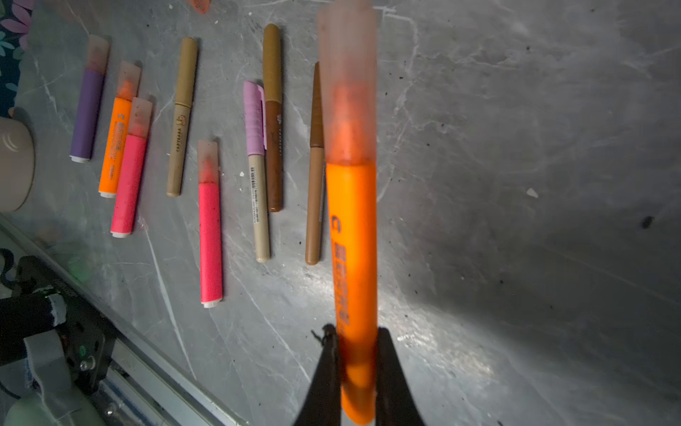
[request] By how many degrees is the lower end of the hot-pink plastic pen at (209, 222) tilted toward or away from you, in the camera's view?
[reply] Toward by 3 degrees
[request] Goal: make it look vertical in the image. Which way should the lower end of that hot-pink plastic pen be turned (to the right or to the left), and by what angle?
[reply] Turn it left by 2 degrees
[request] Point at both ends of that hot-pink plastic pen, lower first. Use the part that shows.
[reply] (212, 307) and (206, 140)
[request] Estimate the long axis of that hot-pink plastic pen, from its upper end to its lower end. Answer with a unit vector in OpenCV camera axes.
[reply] x=0.08, y=1.00, z=-0.06
